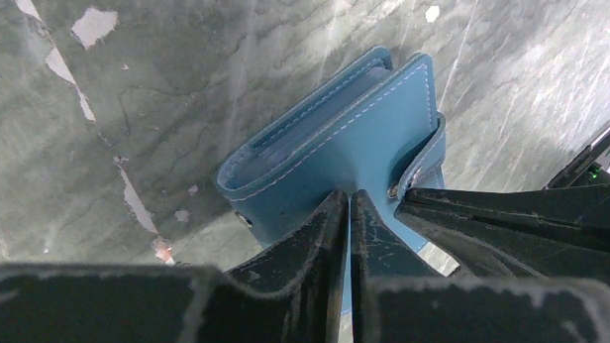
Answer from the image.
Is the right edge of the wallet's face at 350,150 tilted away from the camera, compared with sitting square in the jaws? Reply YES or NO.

YES

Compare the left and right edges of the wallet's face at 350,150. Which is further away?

right

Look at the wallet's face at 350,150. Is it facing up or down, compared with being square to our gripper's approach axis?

up

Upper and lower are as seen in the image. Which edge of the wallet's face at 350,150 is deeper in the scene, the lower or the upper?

lower

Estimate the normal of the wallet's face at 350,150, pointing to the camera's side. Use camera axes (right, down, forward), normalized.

x=0.56, y=0.51, z=-0.66

